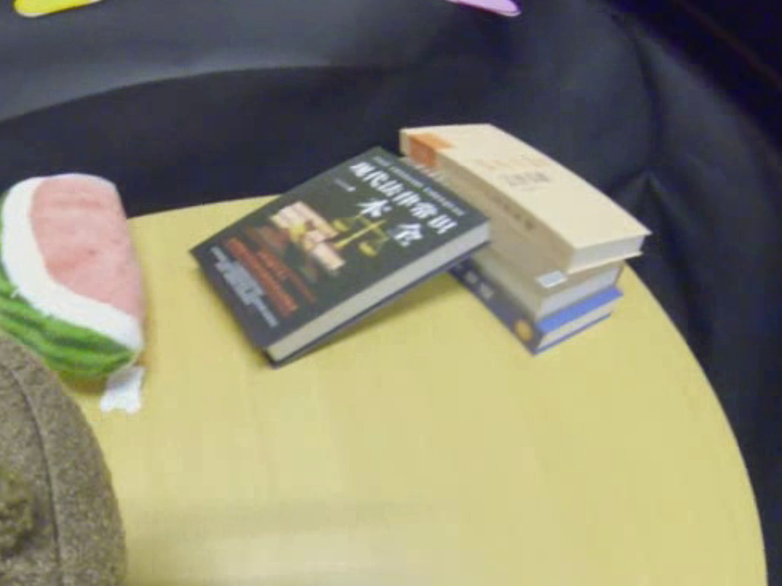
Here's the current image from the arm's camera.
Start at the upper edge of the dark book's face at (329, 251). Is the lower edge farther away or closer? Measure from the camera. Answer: closer
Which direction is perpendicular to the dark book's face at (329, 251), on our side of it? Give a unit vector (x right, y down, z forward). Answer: x=-0.12, y=-0.56, z=-0.82
